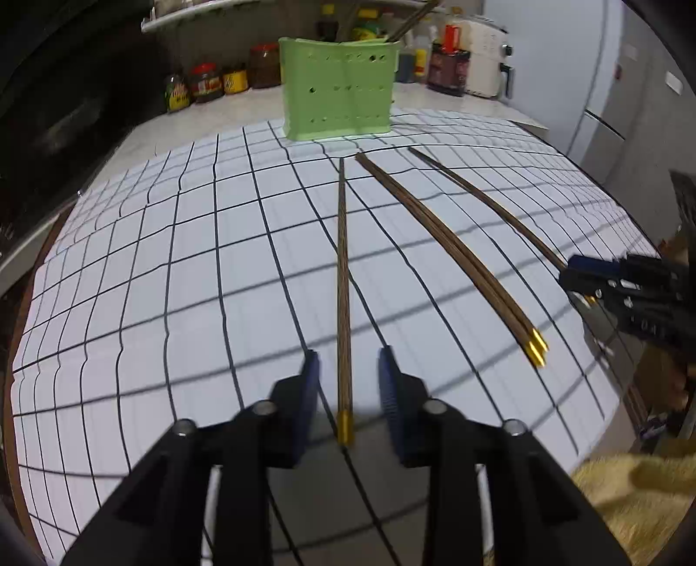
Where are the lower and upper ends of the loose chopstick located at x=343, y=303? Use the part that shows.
x=346, y=447 and x=341, y=158
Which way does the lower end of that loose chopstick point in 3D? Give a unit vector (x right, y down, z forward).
x=0.02, y=0.79, z=-0.61
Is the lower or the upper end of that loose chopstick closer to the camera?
the lower end
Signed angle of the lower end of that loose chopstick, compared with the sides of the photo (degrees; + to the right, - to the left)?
1
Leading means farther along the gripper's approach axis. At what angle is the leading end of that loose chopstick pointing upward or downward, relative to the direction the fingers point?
upward by 39°
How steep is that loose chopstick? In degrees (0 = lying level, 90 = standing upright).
0°
